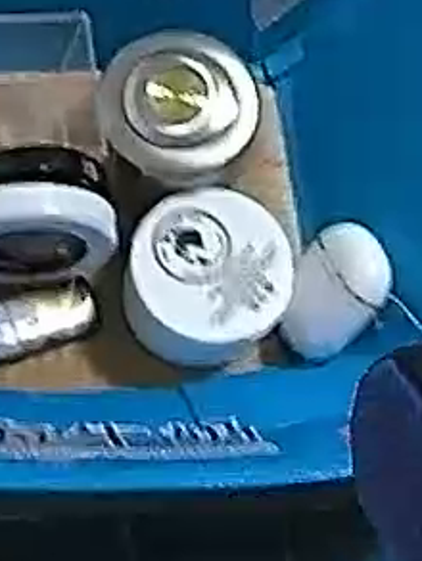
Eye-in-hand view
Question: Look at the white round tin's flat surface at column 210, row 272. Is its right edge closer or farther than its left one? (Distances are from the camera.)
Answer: Farther

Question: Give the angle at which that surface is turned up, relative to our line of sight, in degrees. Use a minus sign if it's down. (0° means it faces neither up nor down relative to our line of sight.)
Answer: 20

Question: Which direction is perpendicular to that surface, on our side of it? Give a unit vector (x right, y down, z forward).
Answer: (0.17, -0.33, -0.93)

